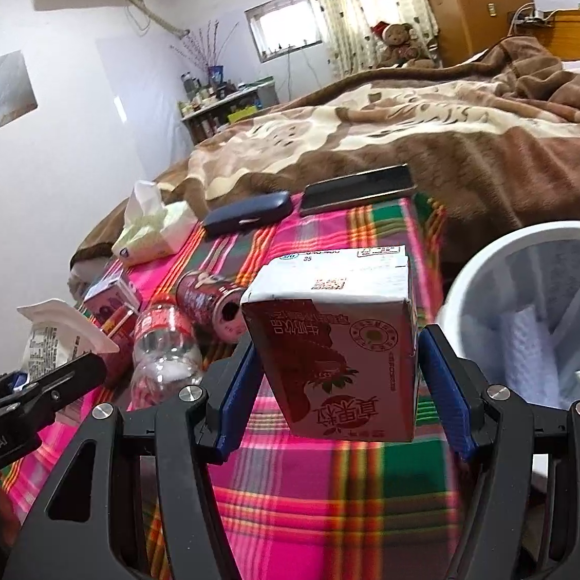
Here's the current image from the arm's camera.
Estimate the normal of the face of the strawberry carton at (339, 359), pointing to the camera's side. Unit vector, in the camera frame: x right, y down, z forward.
x=-0.31, y=0.50, z=-0.81
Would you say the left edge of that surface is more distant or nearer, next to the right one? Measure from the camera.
More distant
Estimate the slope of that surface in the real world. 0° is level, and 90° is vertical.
77 deg
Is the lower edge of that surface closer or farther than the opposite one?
Farther
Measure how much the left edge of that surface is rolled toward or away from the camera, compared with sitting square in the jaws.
Away by 10 deg
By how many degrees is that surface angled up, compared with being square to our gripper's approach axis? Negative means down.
-9
